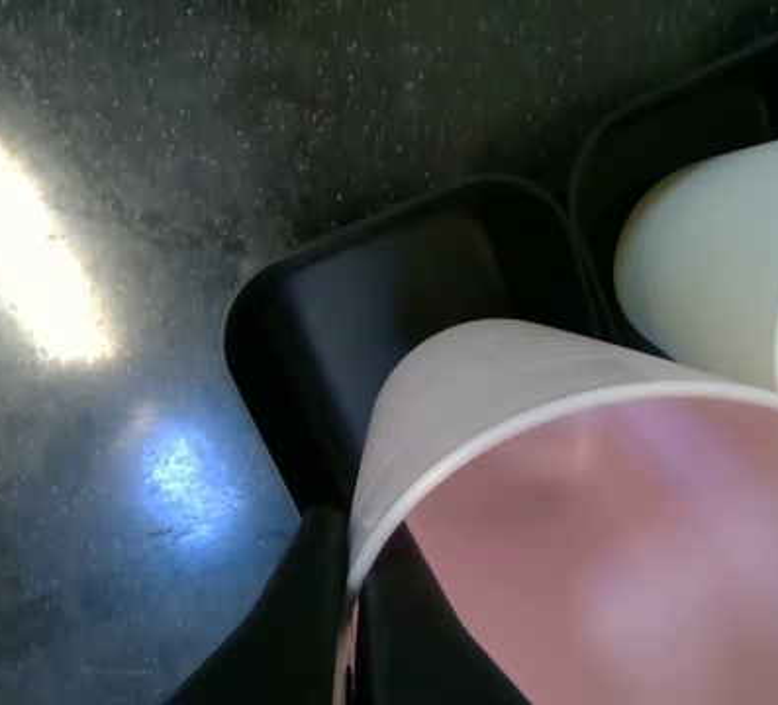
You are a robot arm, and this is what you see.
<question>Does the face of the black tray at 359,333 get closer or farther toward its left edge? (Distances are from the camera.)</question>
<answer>Closer</answer>
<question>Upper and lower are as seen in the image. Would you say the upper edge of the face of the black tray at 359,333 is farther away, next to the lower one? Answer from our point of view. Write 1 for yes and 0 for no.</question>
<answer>0</answer>
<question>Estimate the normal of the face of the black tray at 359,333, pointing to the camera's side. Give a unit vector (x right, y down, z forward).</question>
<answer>[0.19, 0.23, -0.96]</answer>
